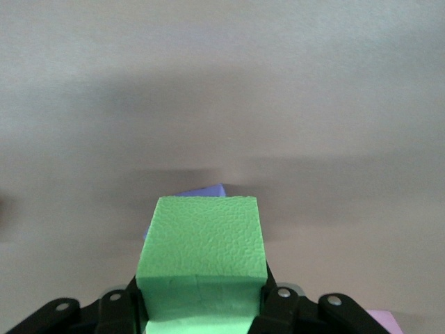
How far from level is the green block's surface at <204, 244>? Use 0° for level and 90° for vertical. 83°
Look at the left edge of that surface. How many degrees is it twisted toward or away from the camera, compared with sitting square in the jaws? 2° toward the camera
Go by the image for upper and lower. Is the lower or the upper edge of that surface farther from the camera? the upper edge
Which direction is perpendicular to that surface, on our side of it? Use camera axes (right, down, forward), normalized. (0.02, -0.87, -0.49)
